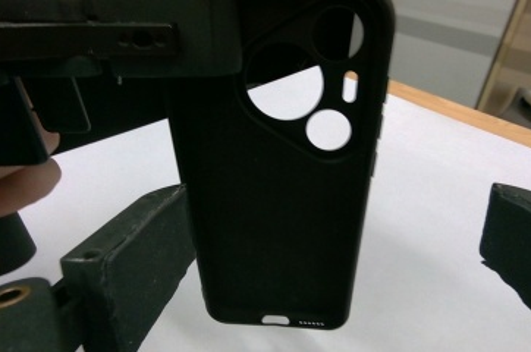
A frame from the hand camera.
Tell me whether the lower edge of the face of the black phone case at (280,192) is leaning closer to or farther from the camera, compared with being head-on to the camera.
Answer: farther from the camera
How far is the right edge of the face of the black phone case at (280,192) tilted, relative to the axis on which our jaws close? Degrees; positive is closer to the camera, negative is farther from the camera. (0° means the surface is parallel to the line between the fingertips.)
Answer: 4
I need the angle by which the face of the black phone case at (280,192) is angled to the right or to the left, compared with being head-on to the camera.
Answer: to the left by 9°
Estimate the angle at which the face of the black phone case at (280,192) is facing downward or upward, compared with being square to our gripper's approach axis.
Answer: downward by 9°
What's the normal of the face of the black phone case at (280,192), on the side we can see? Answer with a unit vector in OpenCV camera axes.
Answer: x=-0.18, y=0.43, z=-0.88
